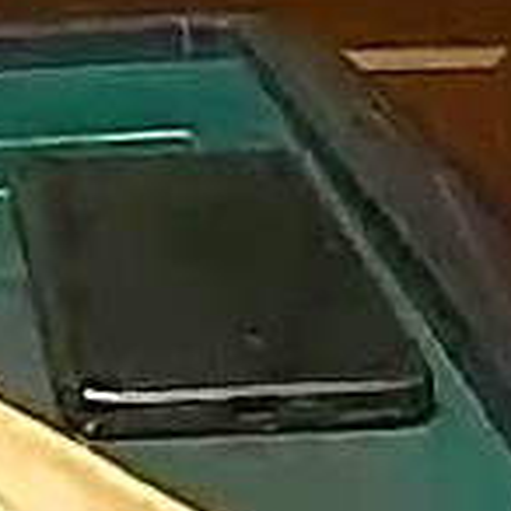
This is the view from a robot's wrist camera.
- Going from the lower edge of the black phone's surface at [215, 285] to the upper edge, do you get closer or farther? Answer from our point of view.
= farther
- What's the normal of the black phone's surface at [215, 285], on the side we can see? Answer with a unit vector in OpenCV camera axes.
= (0.00, -0.94, -0.33)
